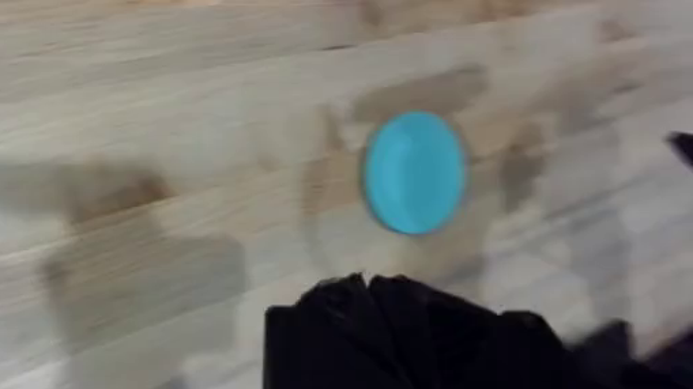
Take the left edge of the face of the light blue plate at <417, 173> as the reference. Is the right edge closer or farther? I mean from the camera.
Farther
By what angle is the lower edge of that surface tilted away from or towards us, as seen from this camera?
Towards by 6°
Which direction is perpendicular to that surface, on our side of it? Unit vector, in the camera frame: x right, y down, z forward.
(0.54, -0.04, -0.84)
